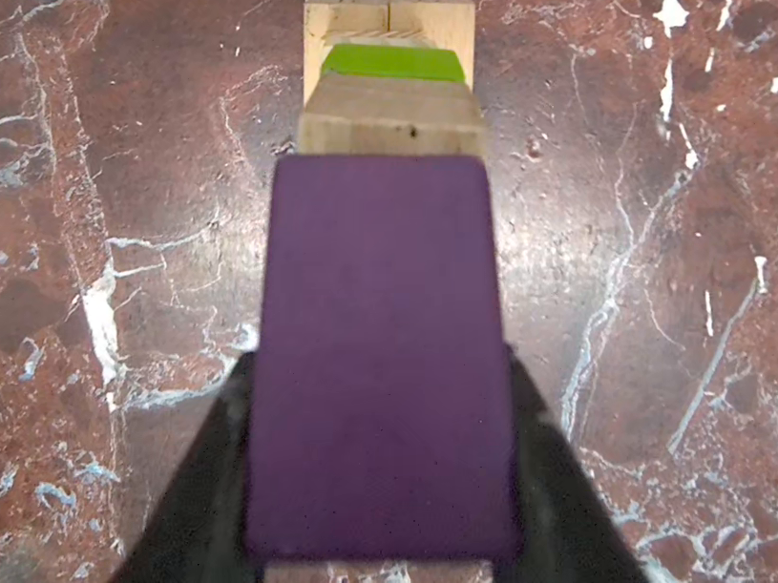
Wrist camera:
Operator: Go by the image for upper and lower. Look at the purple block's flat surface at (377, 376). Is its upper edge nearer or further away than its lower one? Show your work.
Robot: Normal (right, down, forward): [0.03, -0.28, -0.96]
Result: further away
